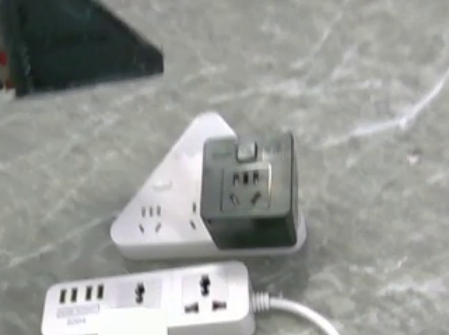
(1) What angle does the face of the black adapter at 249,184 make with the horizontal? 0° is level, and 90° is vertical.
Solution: 15 degrees
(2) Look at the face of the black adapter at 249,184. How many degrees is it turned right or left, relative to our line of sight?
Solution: Left by 9 degrees
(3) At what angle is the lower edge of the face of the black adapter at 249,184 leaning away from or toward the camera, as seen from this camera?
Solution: Toward by 27 degrees
